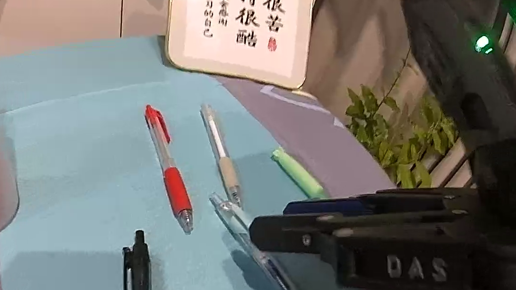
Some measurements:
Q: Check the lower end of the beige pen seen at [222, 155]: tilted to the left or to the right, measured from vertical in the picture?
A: right
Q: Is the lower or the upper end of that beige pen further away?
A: upper
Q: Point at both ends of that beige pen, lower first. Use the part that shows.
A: [238, 208] and [204, 103]
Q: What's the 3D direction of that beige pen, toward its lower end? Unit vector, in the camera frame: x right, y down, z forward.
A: [0.27, 0.63, -0.73]
